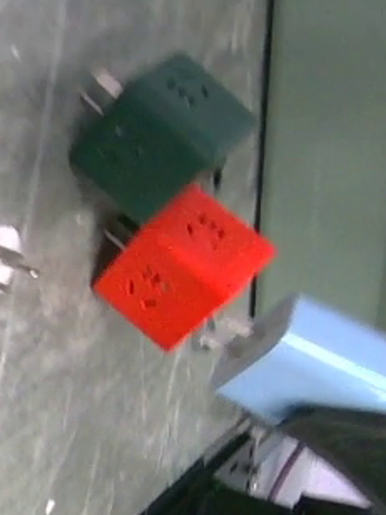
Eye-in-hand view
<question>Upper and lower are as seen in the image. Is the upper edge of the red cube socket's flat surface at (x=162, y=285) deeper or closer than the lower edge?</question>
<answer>closer</answer>
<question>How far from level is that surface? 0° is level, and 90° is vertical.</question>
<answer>86 deg</answer>
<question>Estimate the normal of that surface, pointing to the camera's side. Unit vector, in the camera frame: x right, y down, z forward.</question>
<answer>x=-0.35, y=0.42, z=-0.84</answer>
